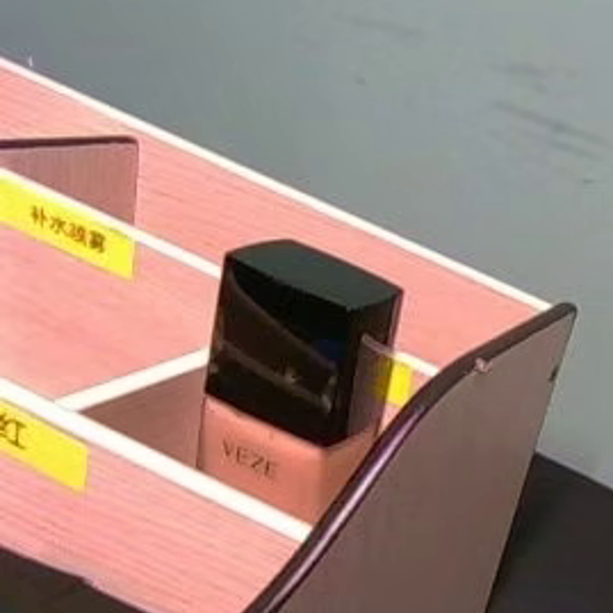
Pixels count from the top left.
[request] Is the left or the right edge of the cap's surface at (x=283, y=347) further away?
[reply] left
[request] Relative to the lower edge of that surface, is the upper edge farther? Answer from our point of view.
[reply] no
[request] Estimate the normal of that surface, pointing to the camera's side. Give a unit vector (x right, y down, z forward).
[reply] [-0.56, 0.23, -0.80]
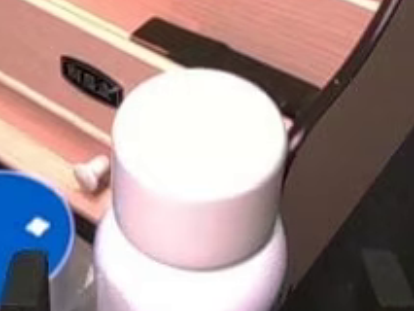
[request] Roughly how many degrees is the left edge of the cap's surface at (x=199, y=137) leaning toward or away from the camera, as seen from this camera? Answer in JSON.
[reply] {"direction": "toward", "degrees": 6}
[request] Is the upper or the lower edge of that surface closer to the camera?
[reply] lower
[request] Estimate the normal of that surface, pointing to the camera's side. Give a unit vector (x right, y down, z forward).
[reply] [0.08, -0.60, -0.80]
